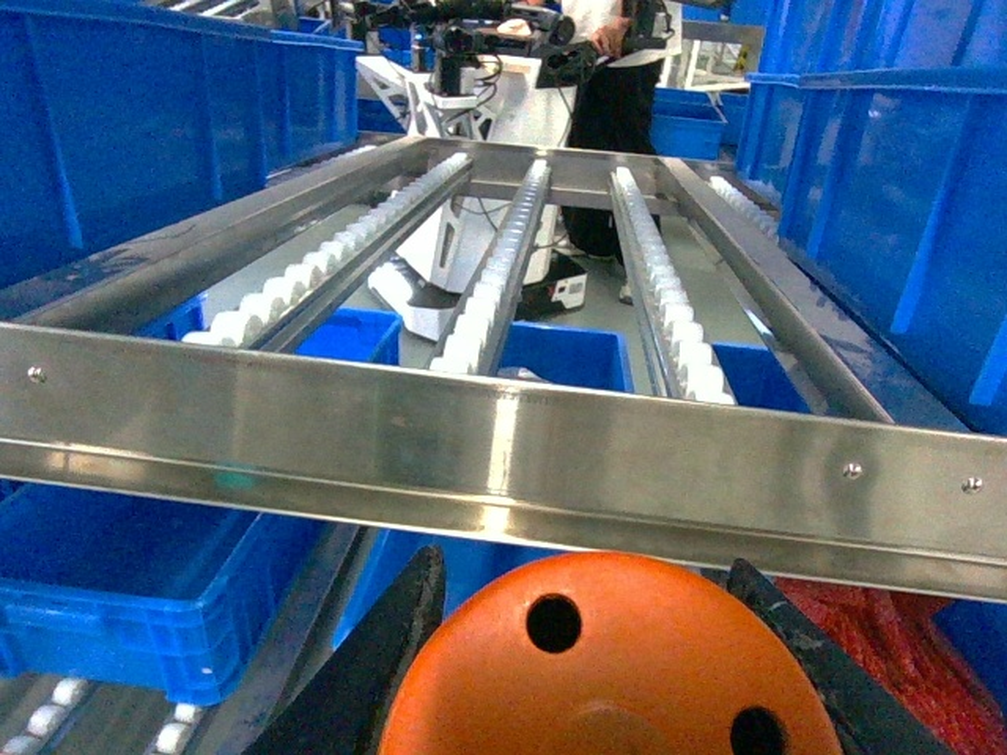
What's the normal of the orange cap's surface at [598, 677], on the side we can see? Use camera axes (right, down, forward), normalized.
[-0.03, -0.60, -0.80]

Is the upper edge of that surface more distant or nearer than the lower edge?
More distant

